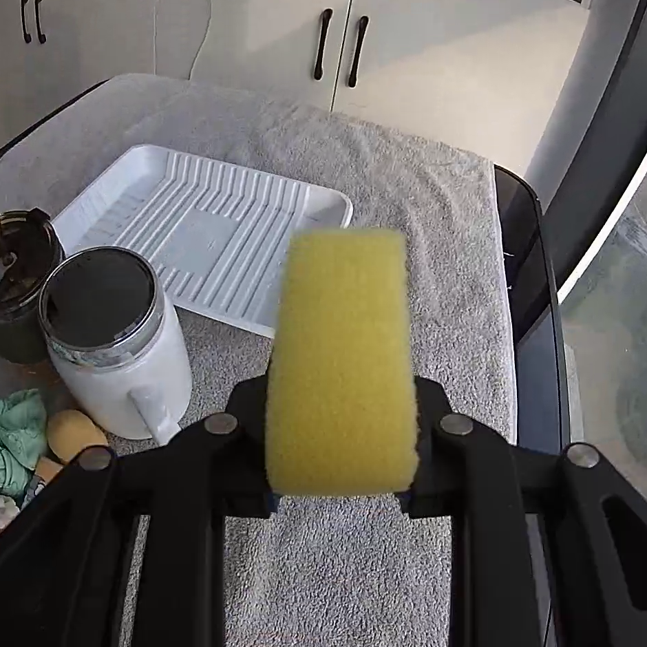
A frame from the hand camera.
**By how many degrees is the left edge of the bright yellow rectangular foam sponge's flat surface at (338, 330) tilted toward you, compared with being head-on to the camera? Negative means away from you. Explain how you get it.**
Normal (right, down, forward): x=-0.07, y=-0.44, z=-0.90
Result: -3

